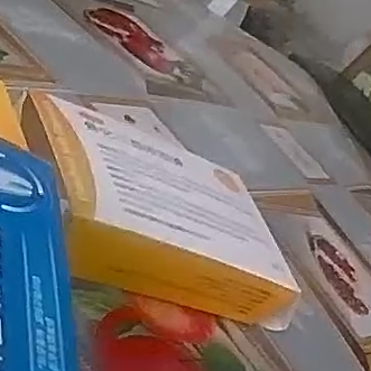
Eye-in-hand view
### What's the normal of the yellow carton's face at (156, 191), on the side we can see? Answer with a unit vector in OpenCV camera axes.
[0.62, -0.67, -0.40]

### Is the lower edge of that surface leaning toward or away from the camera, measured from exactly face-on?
Toward

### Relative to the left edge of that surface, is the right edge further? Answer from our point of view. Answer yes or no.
Yes

